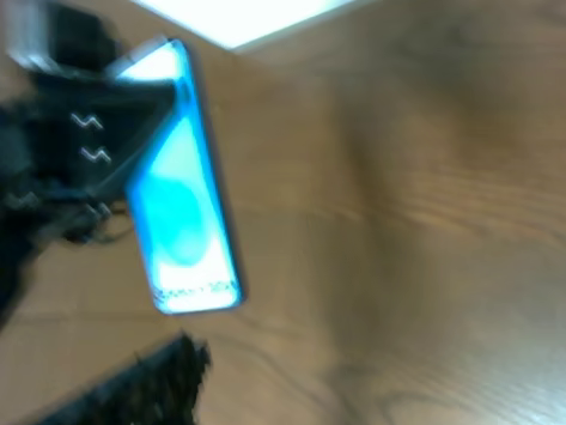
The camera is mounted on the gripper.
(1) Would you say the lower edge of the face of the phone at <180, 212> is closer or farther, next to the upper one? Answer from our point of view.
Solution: Farther.
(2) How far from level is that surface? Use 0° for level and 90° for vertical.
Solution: 23°.
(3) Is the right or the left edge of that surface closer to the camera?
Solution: The right edge.
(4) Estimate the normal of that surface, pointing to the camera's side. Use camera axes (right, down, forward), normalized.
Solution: (-0.63, 0.13, -0.77)
